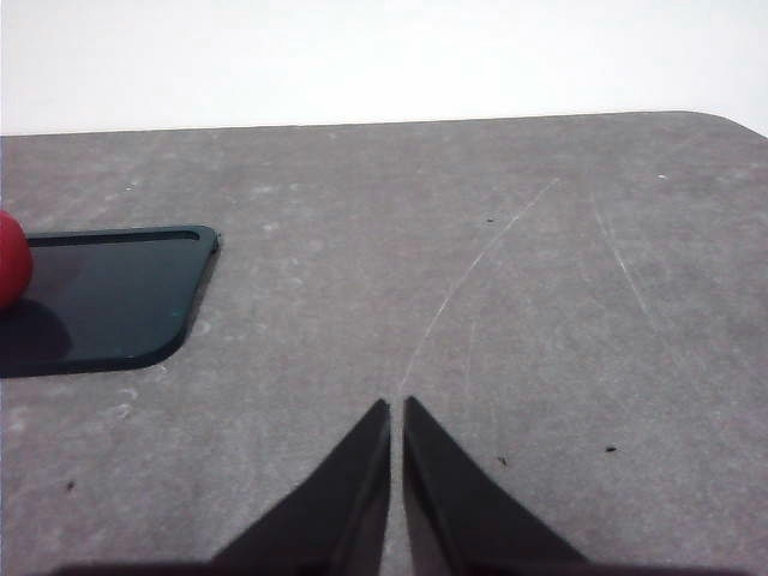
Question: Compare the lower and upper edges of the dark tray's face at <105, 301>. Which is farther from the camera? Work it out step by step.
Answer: Normal (right, down, forward): x=-0.02, y=-0.84, z=-0.54
Result: Upper

